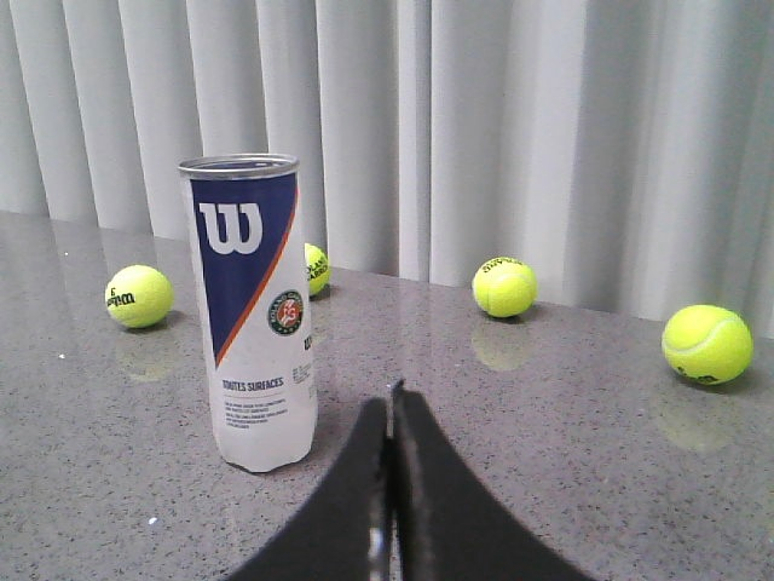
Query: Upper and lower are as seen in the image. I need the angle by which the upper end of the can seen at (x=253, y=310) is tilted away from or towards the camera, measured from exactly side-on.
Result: 27 deg towards
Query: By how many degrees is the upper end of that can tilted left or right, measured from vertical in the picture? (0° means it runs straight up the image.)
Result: 5 deg left
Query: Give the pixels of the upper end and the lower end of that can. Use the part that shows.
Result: (x=240, y=154) and (x=266, y=471)
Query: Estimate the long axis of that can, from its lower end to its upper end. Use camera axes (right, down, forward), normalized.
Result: x=0.01, y=-0.91, z=-0.41
